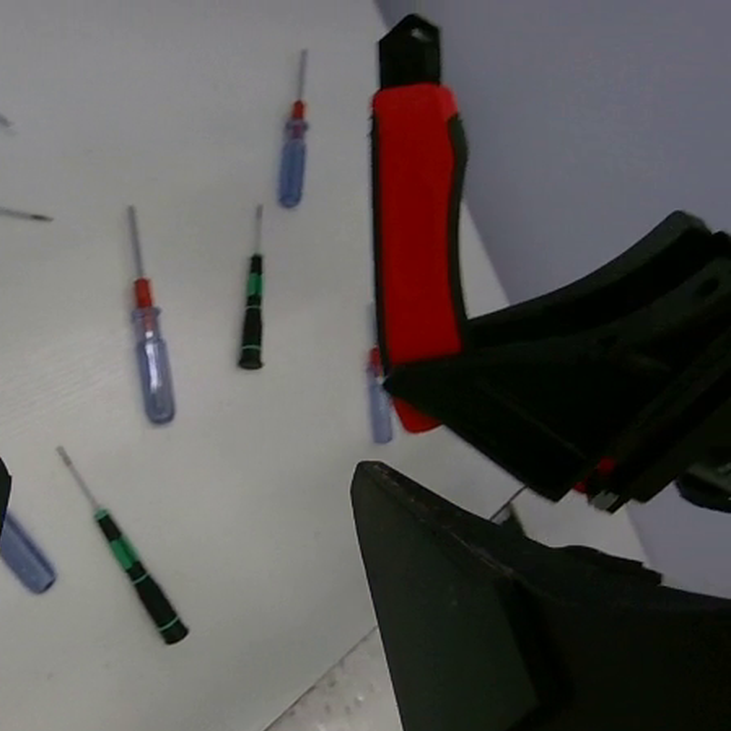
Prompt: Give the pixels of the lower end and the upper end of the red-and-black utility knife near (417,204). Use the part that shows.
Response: (423,370) and (411,16)

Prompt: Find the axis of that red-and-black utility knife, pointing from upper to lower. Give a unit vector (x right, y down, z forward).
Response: (0.07, 0.88, 0.48)

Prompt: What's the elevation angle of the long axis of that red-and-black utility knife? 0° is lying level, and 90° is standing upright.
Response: 28 degrees

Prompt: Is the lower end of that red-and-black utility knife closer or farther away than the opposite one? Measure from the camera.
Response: Farther away

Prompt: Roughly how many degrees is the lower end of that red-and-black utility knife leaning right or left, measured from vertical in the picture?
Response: Right by 2 degrees

